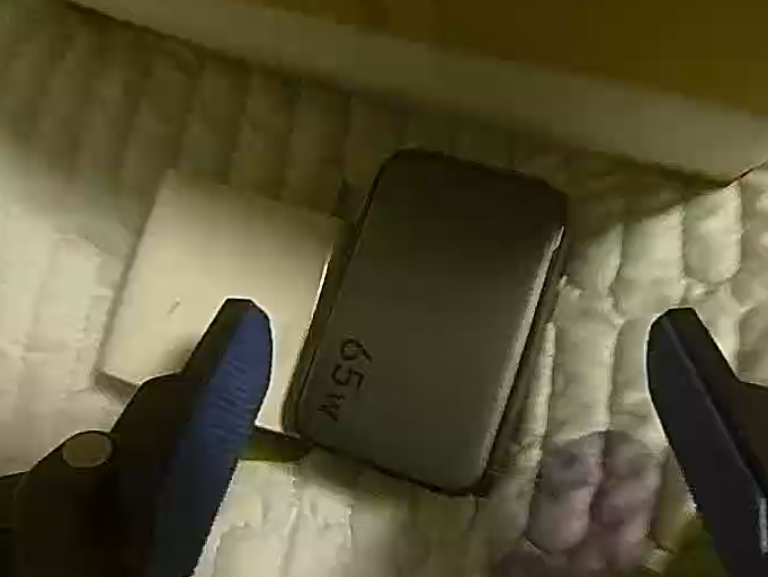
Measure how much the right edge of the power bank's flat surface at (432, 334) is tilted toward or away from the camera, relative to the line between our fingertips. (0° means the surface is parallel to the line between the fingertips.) 7° toward.
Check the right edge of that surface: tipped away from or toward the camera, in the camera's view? Toward.
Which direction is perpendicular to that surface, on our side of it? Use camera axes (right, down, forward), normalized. (-0.23, -0.14, -0.96)
